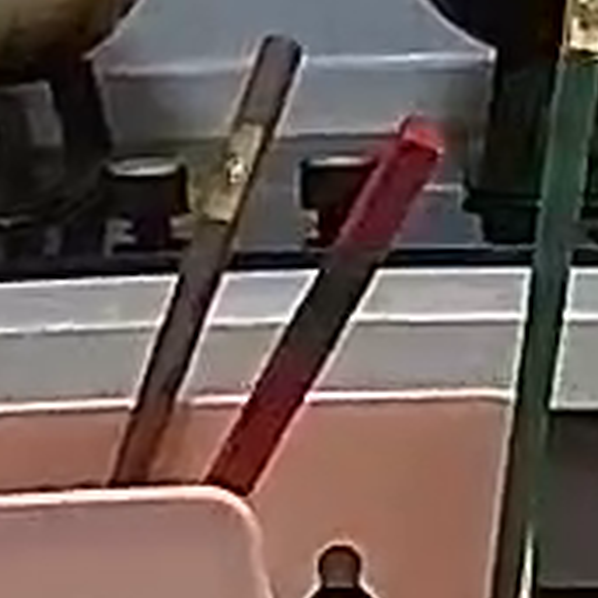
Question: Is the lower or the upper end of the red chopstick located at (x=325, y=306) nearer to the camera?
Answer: the upper end

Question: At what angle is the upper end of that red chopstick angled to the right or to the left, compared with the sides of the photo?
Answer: 29 degrees to the right

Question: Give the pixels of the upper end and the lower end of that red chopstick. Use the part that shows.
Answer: (x=426, y=123) and (x=226, y=491)

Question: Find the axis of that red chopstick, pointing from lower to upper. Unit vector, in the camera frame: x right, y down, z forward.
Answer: x=0.40, y=-0.77, z=-0.49

